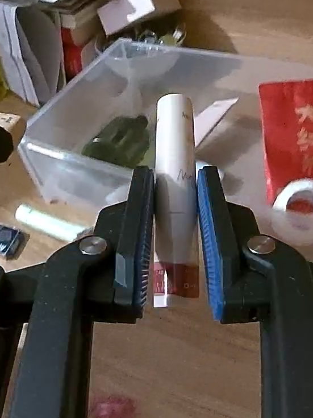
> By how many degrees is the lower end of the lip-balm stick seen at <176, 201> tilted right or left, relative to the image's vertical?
0 degrees
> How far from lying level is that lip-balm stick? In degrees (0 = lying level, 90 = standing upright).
19 degrees
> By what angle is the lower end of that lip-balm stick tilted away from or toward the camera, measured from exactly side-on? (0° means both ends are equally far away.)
Toward the camera by 20 degrees
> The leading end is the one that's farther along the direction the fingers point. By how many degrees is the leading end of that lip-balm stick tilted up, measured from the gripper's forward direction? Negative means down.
39
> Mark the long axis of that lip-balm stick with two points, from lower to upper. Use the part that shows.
<176, 307> and <176, 94>
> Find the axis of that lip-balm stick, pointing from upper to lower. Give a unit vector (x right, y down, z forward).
[-0.02, 0.96, -0.29]
